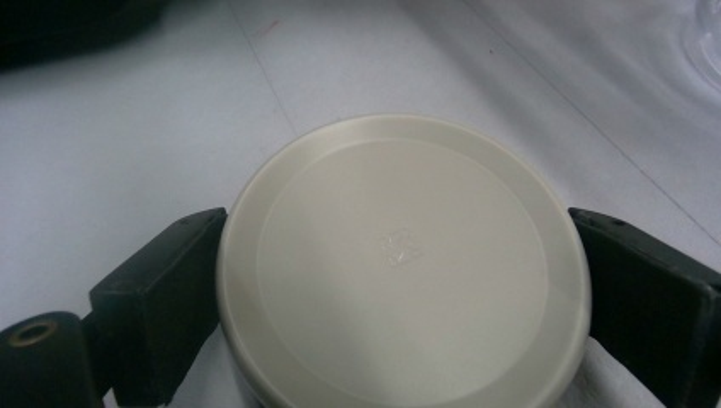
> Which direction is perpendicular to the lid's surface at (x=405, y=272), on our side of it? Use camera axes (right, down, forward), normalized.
[0.00, -0.53, -0.85]
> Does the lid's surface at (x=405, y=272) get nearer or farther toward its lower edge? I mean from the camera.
nearer
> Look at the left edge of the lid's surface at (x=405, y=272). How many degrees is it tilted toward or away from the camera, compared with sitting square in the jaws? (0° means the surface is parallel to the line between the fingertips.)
1 degree away
